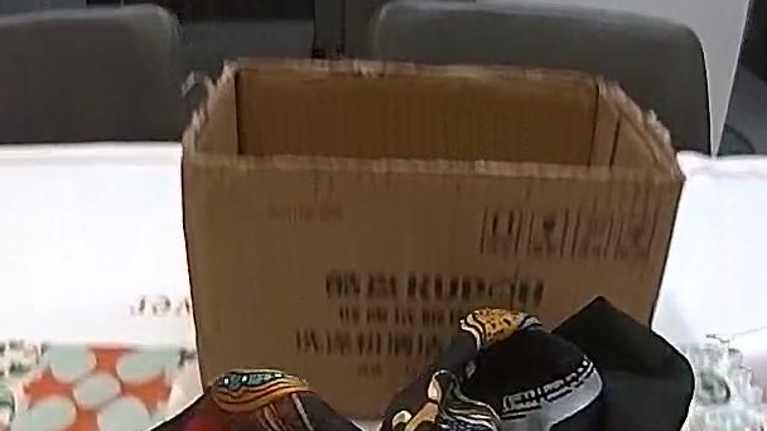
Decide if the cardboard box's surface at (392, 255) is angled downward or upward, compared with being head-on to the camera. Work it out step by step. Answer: Normal (right, down, forward): (-0.02, 0.48, -0.88)
Result: Down.
